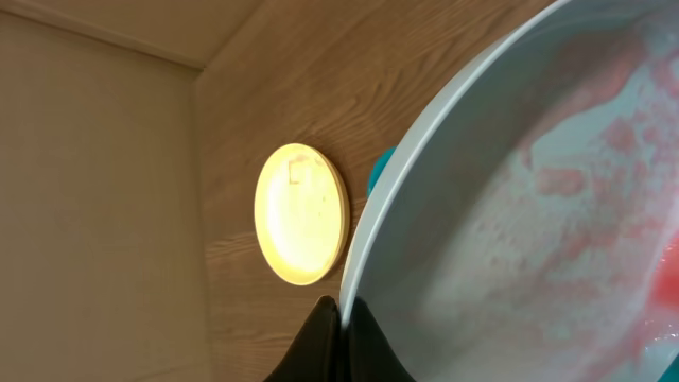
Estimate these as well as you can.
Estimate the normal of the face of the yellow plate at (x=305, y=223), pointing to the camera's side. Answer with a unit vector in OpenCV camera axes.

x=-0.70, y=-0.02, z=-0.71

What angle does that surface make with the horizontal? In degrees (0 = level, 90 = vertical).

1°

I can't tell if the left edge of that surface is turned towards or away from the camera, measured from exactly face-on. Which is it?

away

